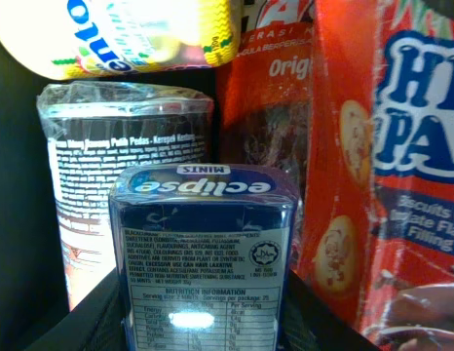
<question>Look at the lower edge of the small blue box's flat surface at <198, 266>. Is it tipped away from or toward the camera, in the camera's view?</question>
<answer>Away.</answer>
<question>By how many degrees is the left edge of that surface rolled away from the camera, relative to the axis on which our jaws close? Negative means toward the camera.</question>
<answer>1</answer>
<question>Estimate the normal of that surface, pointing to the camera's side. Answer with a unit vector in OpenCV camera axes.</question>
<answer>x=0.06, y=0.31, z=-0.95</answer>
